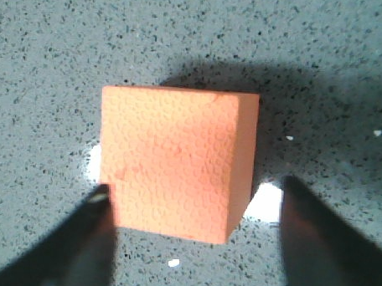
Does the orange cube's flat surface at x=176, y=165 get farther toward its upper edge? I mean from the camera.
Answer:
No
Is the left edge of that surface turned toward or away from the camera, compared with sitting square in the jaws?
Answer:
Away
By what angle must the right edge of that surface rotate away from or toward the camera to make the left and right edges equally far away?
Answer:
Turn it 20° away from the camera
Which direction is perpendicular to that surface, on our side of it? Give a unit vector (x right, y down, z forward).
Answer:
x=-0.30, y=0.14, z=-0.94
